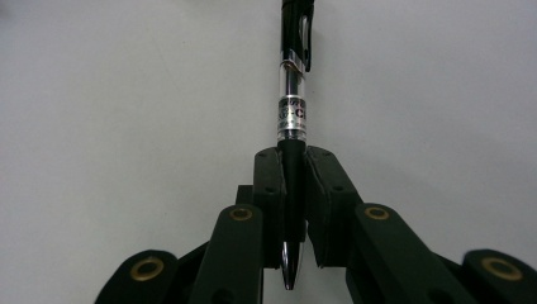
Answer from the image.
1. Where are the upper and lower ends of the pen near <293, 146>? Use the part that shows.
<294, 0> and <293, 289>
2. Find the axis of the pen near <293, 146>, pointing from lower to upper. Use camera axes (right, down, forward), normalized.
[0.03, -0.97, 0.25]
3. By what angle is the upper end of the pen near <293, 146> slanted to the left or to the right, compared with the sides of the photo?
0°
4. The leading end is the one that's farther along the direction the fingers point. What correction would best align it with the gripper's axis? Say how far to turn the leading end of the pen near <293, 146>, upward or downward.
turn it downward by 57°
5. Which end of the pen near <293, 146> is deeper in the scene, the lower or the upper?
the upper end
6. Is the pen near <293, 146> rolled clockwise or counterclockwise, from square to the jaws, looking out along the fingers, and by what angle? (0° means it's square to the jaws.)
clockwise by 2°
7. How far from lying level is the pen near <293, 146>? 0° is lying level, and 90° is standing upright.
3°
